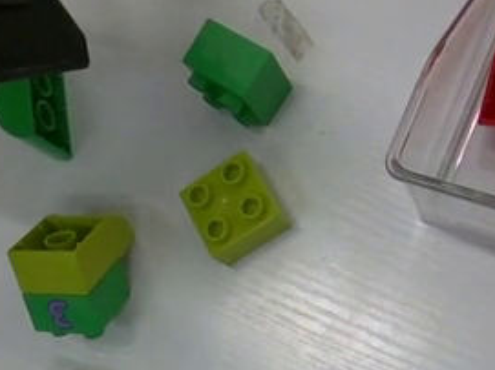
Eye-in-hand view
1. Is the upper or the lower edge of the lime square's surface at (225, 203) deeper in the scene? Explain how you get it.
Normal (right, down, forward): x=-0.32, y=-0.27, z=-0.91
Result: the upper edge
